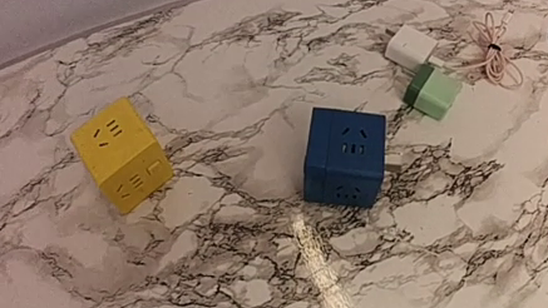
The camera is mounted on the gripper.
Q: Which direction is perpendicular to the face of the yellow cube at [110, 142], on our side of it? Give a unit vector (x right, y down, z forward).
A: (-0.05, -0.48, -0.88)
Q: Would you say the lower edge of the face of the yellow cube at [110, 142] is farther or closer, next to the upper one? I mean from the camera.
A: closer
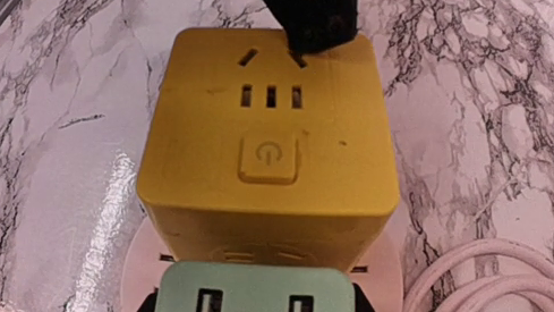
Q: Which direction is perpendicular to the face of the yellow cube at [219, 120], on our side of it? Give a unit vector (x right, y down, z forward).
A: (0.03, -0.54, -0.84)
